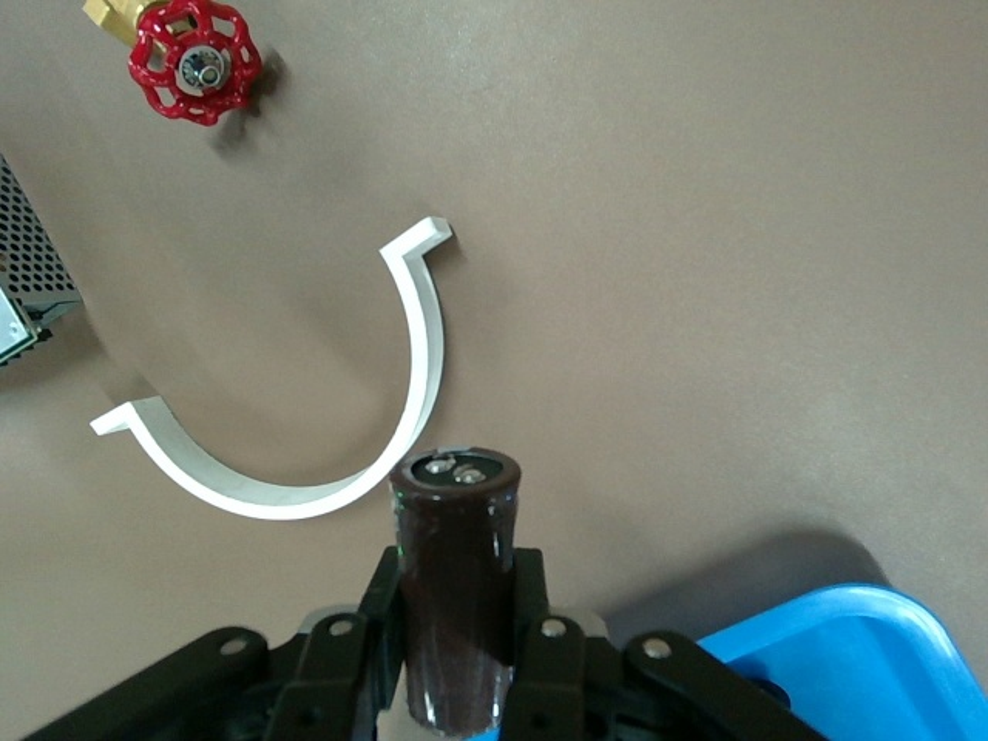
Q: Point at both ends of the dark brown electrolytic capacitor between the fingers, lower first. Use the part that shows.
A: column 460, row 737 and column 451, row 448
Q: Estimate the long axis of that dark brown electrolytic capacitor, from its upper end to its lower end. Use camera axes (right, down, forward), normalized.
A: (0.02, 0.99, 0.15)
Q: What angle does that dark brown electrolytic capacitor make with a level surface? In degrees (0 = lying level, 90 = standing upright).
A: 2°
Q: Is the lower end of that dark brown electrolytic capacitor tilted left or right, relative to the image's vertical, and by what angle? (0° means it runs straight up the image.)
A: Right by 2°
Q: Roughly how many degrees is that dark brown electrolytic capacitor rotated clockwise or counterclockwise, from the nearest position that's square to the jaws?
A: 0°
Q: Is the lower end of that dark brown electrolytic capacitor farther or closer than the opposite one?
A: Farther
